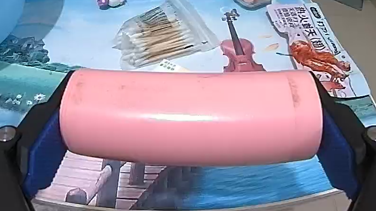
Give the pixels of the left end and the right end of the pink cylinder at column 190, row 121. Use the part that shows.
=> column 59, row 110 and column 322, row 114
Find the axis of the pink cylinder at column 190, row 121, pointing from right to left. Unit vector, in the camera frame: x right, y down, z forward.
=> x=-1.00, y=-0.02, z=0.03
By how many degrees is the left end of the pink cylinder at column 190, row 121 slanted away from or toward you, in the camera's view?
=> away from me by 2 degrees
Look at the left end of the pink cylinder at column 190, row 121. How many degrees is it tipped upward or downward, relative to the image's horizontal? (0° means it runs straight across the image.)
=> upward by 1 degree
